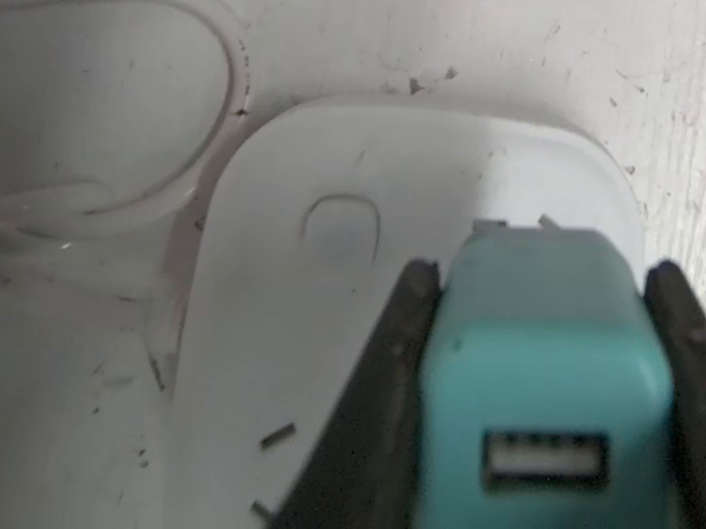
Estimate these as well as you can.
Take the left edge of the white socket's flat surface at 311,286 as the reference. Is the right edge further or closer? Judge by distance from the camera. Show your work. Normal (right, down, forward): (-0.16, 0.28, -0.95)
Result: Closer.
